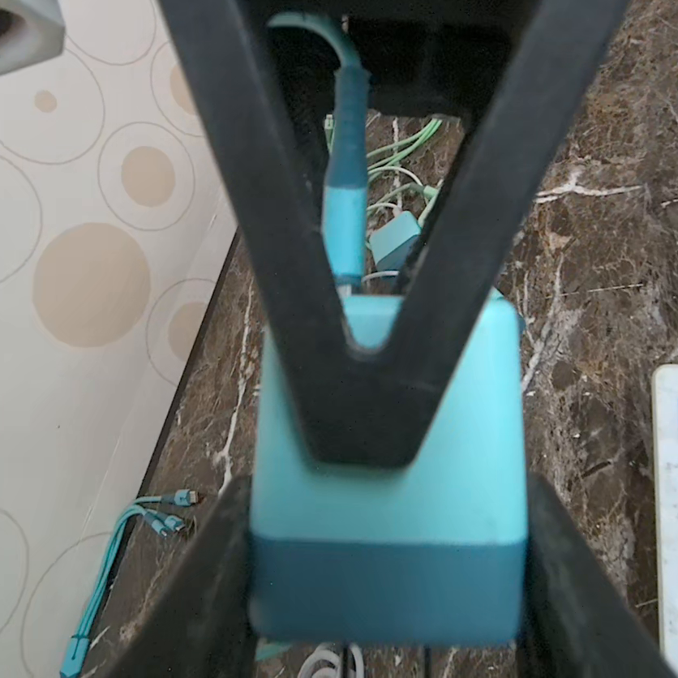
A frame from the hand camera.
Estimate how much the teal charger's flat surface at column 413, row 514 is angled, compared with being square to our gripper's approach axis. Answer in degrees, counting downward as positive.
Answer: -39
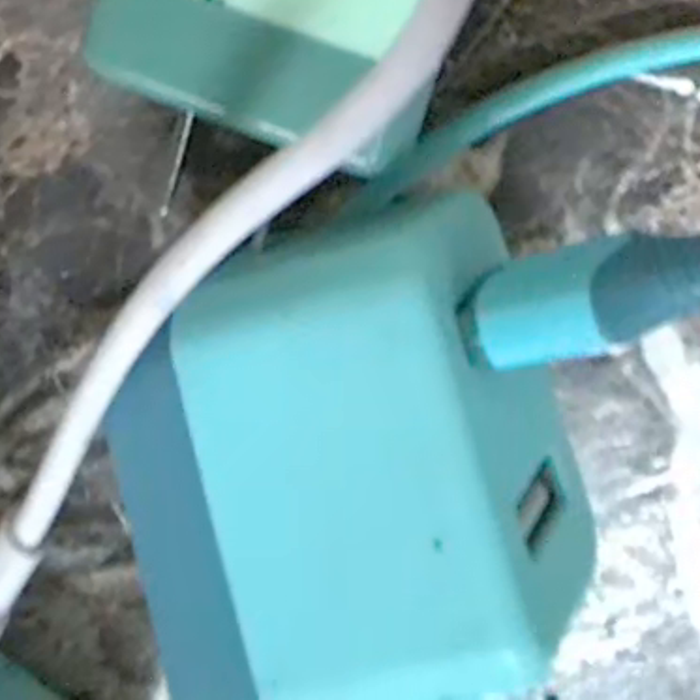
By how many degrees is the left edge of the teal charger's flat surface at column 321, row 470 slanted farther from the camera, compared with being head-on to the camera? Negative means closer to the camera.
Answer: 27
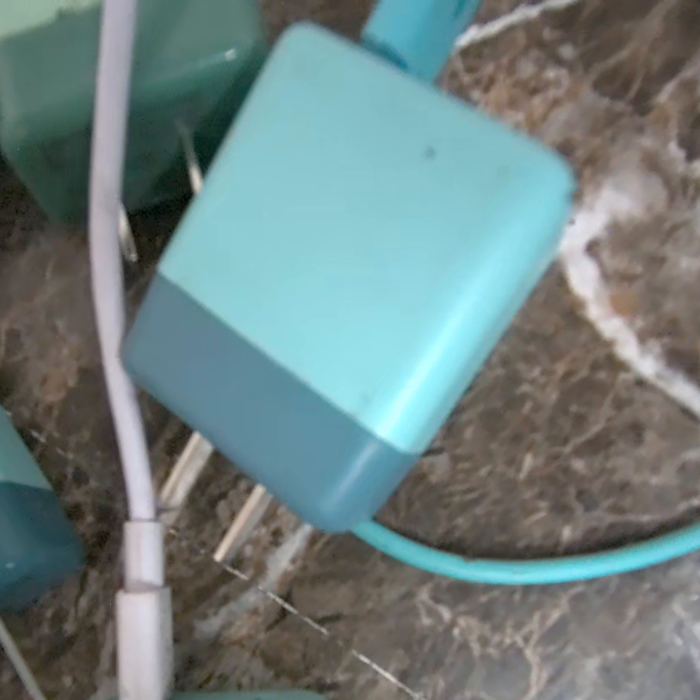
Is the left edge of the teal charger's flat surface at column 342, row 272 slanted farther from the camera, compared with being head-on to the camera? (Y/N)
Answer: Y
